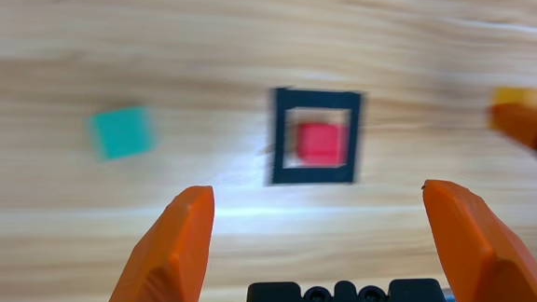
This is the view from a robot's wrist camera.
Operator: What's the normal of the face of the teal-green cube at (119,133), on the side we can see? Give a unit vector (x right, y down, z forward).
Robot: (0.15, 0.14, -0.98)
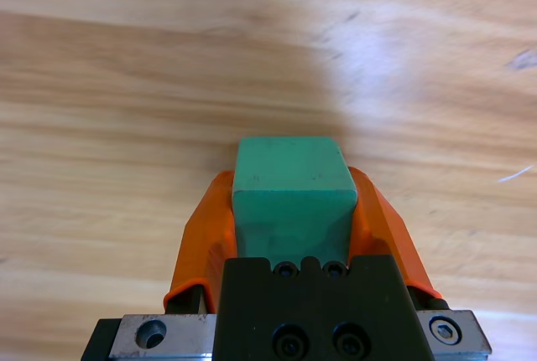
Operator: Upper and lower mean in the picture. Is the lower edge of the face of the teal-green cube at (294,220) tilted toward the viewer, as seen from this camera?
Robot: no
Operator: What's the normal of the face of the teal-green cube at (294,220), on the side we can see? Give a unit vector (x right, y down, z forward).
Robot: (0.00, 0.53, -0.85)
